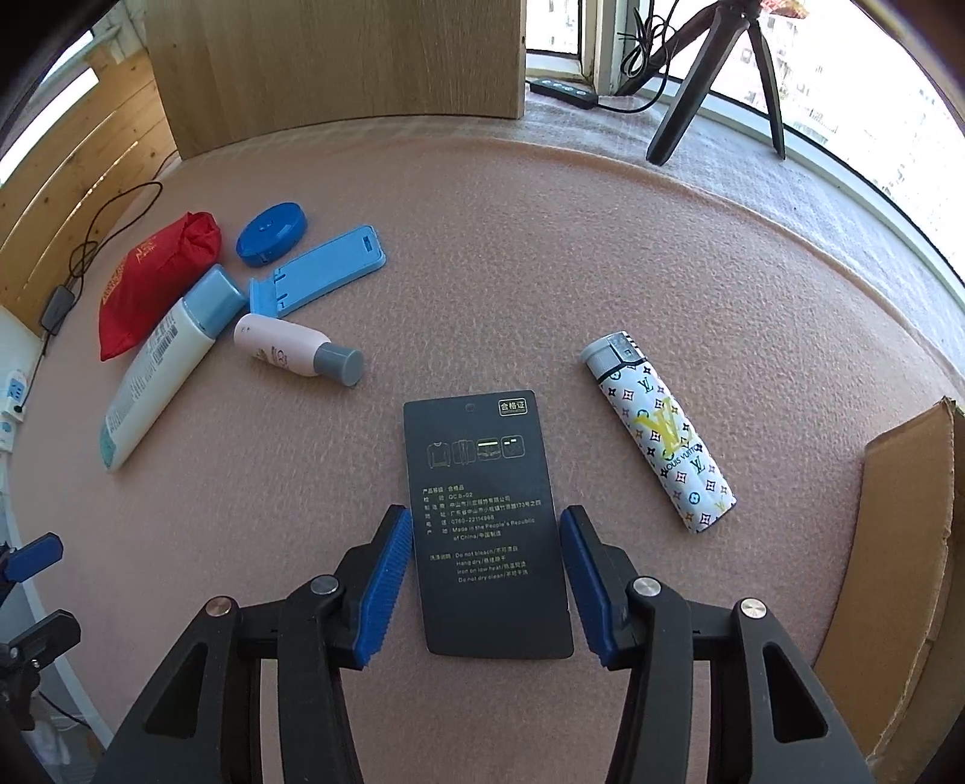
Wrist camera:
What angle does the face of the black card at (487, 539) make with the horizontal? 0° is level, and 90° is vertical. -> 1°
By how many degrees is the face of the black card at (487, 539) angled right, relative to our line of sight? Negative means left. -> -4
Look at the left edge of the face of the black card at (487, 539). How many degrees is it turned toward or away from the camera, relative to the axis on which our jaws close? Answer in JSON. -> {"direction": "away", "degrees": 4}
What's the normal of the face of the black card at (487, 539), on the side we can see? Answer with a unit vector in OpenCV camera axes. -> (-0.08, -0.39, -0.92)
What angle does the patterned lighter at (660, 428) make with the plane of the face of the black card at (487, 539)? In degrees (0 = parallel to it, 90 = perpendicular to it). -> 1°
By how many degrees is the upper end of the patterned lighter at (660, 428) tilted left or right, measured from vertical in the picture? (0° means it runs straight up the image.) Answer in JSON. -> {"direction": "left", "degrees": 31}
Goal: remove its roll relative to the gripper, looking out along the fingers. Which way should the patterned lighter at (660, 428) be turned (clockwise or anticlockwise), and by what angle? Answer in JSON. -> {"turn": "clockwise", "degrees": 31}
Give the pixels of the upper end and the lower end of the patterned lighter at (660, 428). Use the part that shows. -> (600, 336) and (713, 525)
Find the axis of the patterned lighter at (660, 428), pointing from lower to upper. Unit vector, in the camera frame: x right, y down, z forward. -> (-0.43, -0.81, 0.40)
